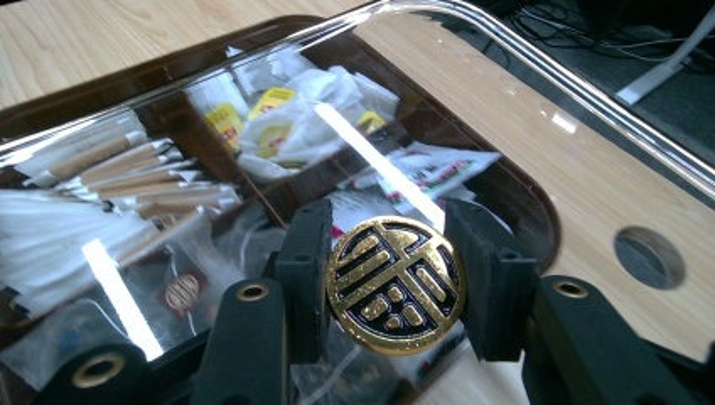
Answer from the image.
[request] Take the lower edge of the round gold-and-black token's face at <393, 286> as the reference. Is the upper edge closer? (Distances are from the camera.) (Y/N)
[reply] N
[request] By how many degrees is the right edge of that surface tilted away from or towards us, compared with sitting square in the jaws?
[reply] 3° towards
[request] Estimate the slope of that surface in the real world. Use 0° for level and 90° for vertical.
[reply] 7°
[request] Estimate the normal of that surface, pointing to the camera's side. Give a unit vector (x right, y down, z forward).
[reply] [-0.04, -0.55, -0.84]
